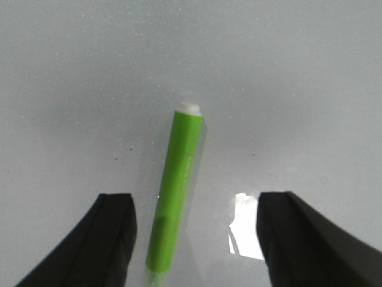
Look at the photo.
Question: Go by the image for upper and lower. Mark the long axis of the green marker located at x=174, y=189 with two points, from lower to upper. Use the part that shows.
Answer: x=153, y=285 and x=192, y=103

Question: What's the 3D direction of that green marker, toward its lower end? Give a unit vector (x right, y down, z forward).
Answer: [-0.21, 0.96, 0.17]

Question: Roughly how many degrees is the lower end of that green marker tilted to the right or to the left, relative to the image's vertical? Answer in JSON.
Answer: {"direction": "left", "degrees": 12}

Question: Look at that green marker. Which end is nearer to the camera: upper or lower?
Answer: upper

